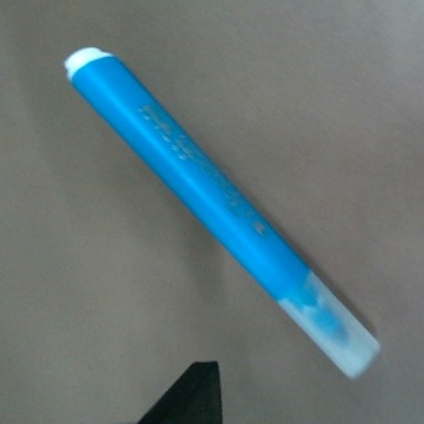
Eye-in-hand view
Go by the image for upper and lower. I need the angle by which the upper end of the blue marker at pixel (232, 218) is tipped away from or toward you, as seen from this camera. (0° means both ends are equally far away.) away by 2 deg
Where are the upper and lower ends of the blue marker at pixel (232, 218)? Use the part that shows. (75, 51) and (370, 364)
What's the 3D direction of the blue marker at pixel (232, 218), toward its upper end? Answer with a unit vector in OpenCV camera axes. [-0.66, -0.75, 0.06]
